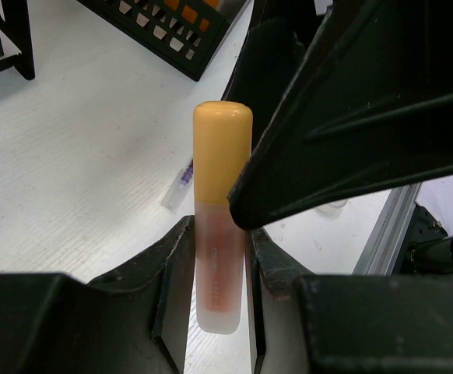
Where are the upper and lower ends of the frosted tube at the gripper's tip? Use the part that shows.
(216, 101) and (217, 333)

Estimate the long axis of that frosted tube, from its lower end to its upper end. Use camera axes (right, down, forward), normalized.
(0.01, -0.93, -0.37)

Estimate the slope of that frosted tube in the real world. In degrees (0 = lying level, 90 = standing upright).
40 deg.

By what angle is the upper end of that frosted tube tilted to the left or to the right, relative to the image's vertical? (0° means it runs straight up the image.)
0 deg.

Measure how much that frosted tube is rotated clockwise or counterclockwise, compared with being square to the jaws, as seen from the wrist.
1 deg clockwise.

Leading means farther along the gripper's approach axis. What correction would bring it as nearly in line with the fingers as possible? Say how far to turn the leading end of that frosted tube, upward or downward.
Turn it 62 deg downward.

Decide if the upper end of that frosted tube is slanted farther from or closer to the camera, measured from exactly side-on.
Closer to the camera.

